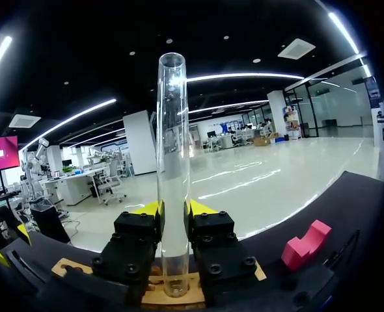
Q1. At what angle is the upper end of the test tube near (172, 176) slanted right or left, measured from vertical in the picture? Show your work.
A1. Ends: upper (172, 52); lower (176, 296)
Result: 1° left

